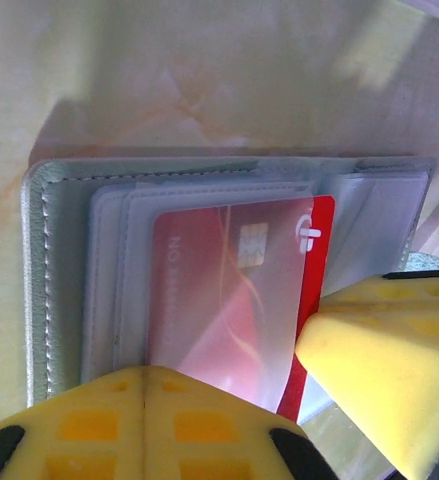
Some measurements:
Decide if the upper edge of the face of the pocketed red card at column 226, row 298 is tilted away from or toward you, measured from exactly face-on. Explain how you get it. Normal (right, down, forward): [0.63, 0.29, -0.72]
Result: Toward.
